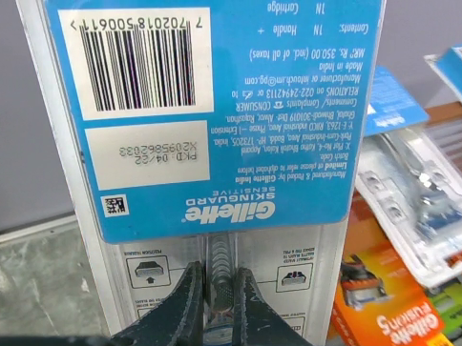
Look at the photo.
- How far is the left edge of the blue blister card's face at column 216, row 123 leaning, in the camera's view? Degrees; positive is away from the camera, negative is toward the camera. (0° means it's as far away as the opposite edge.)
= -4
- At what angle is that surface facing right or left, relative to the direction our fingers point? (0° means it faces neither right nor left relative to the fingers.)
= 8 degrees right
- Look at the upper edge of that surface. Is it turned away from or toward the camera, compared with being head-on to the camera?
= toward the camera
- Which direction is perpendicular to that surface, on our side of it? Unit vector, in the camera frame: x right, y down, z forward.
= (0.09, 0.42, -0.90)
